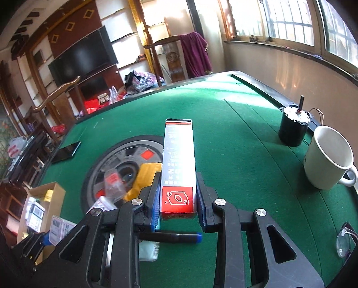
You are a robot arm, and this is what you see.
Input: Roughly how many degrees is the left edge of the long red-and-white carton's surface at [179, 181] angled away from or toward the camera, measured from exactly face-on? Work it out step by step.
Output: Normal (right, down, forward): x=-0.09, y=-0.63, z=-0.77
Result: away from the camera by 5 degrees
